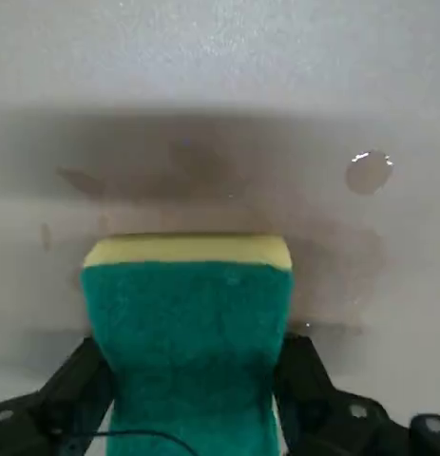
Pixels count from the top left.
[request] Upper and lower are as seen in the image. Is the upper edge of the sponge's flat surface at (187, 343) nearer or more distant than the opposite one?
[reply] Nearer
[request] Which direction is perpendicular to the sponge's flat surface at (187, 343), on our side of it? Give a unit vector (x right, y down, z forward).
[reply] x=0.01, y=0.28, z=-0.96
